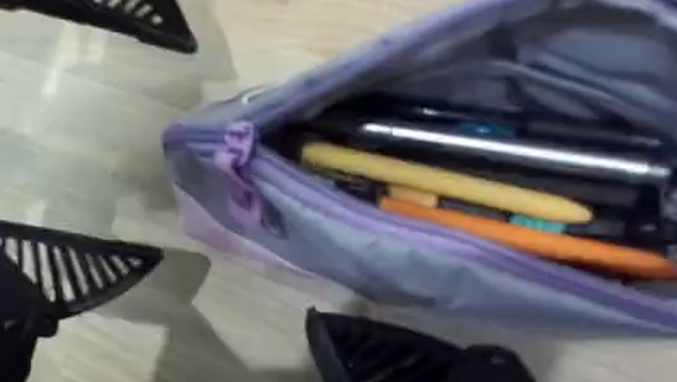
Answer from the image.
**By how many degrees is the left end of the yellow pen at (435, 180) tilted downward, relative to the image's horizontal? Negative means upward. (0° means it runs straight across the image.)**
-14

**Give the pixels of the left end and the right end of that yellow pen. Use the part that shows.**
(302, 149) and (591, 218)

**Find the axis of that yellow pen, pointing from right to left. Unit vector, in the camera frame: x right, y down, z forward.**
[-0.96, -0.27, 0.01]

